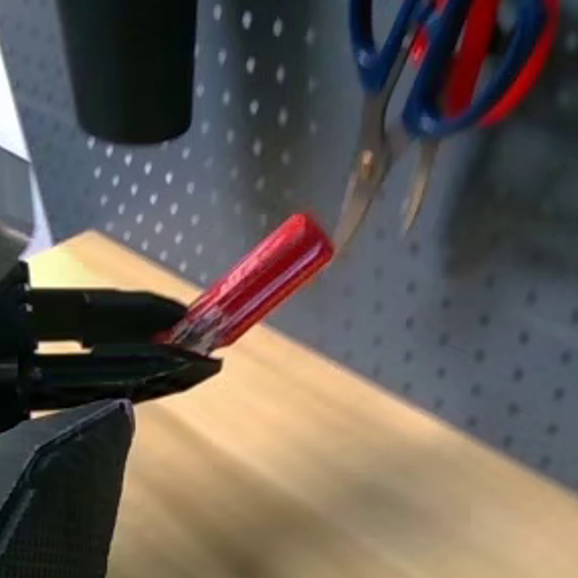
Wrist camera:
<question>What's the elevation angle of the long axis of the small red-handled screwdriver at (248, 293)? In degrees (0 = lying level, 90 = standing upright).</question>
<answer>38 degrees</answer>
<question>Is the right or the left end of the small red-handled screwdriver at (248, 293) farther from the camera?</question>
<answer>Left</answer>
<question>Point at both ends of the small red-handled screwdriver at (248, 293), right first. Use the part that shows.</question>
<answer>(322, 228) and (175, 358)</answer>
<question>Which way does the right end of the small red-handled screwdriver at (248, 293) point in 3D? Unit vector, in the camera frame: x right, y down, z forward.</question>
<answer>x=0.72, y=-0.62, z=-0.30</answer>
